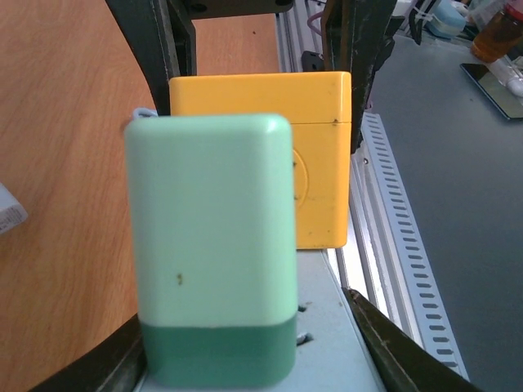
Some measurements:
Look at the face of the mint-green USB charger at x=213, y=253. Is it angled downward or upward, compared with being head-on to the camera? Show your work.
Normal (right, down, forward): [0.00, 0.12, -0.99]
Result: Down
